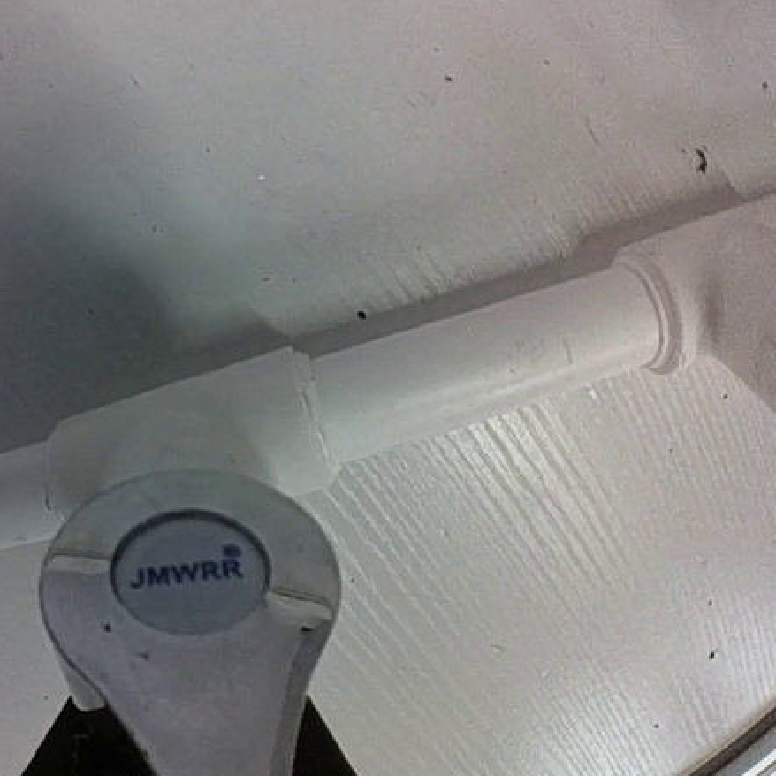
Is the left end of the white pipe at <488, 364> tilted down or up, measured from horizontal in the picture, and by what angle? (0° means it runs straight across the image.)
down by 19°
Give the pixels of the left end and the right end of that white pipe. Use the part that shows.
<319, 418> and <655, 304>
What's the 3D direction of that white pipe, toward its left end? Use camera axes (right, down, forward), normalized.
[-0.95, 0.30, -0.06]
